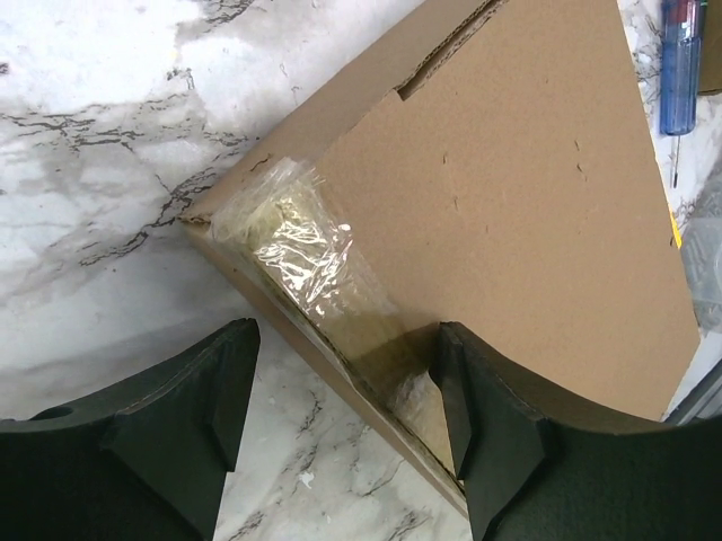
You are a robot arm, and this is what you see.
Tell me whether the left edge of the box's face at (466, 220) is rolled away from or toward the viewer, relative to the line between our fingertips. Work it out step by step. Normal (right, down, forward): [0.55, 0.14, -0.82]
Line between the fingertips: [1.00, 0.00, -0.01]
Result: Toward.
